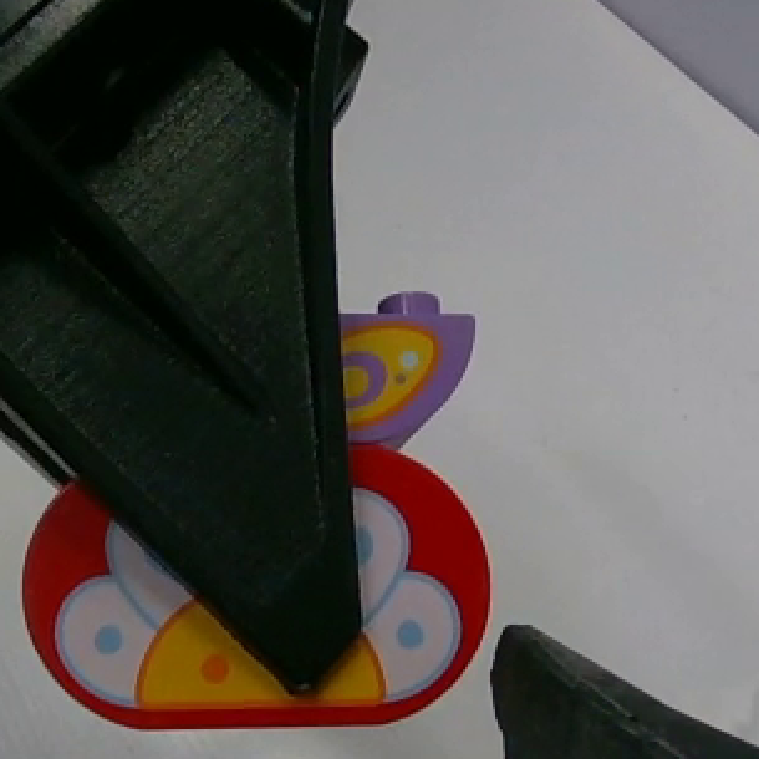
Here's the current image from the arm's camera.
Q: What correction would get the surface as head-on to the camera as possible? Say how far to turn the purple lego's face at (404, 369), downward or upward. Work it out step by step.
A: Normal (right, down, forward): [0.18, -0.26, -0.95]
Result: Turn it 16° downward.
